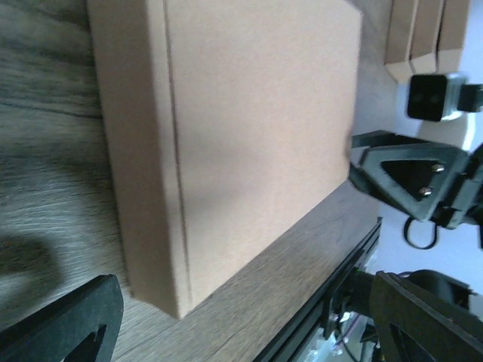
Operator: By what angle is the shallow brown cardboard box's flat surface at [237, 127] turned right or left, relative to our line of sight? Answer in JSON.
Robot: {"direction": "right", "degrees": 54}
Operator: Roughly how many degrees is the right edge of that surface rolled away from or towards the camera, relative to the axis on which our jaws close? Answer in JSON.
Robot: {"direction": "away", "degrees": 55}
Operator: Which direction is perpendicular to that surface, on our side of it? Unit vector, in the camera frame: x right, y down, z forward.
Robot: (0.81, 0.16, -0.56)
